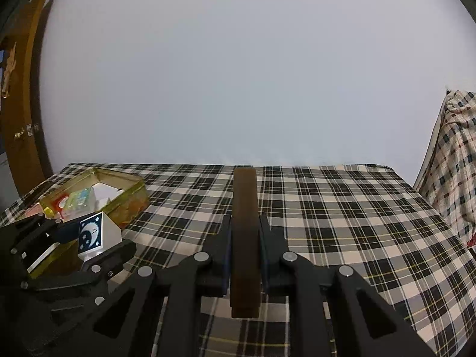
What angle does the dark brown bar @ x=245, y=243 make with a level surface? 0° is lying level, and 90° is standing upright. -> 30°
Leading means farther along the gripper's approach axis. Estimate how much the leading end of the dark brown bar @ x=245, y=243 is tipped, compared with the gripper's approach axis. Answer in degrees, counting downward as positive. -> -39
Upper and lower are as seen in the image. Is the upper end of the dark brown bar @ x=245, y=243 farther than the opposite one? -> yes
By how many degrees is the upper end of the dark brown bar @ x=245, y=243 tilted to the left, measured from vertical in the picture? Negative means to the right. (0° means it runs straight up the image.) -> -1
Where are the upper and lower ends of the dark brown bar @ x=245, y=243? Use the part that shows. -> x=245, y=167 and x=244, y=318
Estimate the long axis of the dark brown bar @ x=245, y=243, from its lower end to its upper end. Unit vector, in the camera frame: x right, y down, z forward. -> [0.03, -0.83, 0.56]
